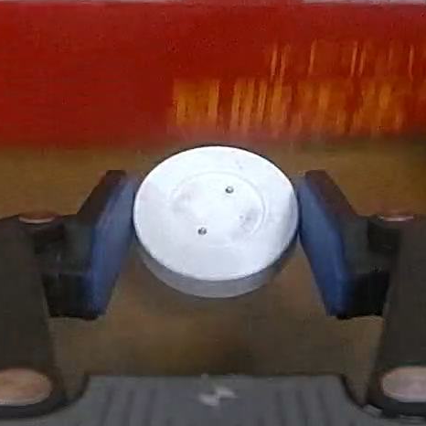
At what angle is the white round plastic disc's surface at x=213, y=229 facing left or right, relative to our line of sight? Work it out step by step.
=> Normal (right, down, forward): [-0.01, -0.51, -0.86]
Result: left by 1 degree
